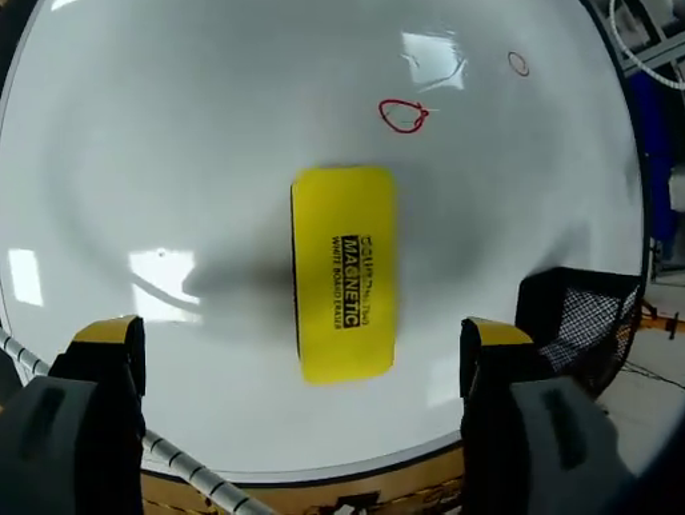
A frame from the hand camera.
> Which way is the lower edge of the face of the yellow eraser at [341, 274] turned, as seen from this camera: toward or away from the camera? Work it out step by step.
Normal (right, down, forward): (0.18, 0.12, -0.98)
Result: Away
